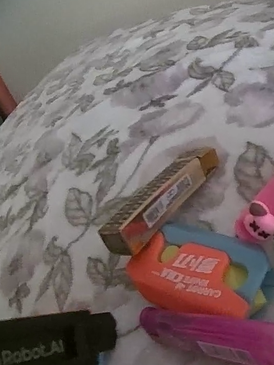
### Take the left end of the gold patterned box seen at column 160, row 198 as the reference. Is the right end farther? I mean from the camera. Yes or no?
Yes

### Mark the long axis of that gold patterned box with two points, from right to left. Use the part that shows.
column 215, row 150 and column 110, row 252

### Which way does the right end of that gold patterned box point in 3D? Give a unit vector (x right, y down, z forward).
x=0.65, y=-0.53, z=0.55

